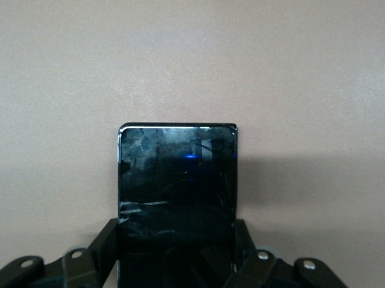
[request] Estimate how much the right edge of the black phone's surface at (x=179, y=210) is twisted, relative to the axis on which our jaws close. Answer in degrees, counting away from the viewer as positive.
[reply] 1
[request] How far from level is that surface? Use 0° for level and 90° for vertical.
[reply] 2°
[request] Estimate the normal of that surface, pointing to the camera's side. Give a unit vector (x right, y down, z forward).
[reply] [0.02, 0.00, -1.00]
